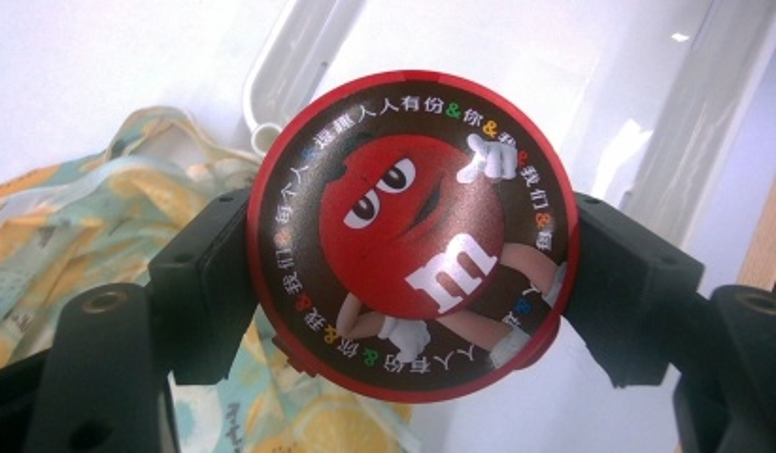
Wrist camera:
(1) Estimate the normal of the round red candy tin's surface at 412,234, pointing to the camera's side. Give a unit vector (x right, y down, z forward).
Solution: x=0.00, y=0.06, z=-1.00
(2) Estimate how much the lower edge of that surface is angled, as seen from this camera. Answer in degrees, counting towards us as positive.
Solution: -5
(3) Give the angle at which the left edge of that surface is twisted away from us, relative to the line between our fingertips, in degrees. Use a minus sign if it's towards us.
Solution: 2
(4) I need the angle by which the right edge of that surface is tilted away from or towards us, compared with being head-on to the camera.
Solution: Away from us by 4 deg
